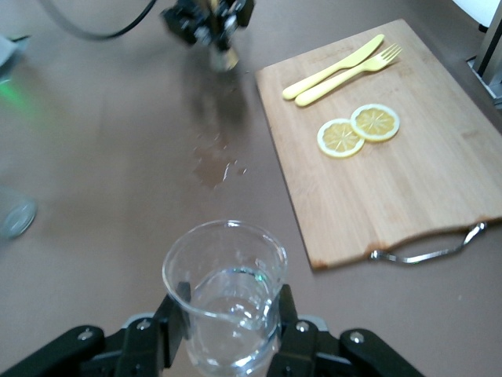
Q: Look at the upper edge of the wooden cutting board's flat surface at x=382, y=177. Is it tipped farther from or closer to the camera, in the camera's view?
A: Farther from the camera.
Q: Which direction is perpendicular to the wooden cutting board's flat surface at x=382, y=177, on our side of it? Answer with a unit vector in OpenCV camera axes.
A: (-0.27, -0.46, -0.85)
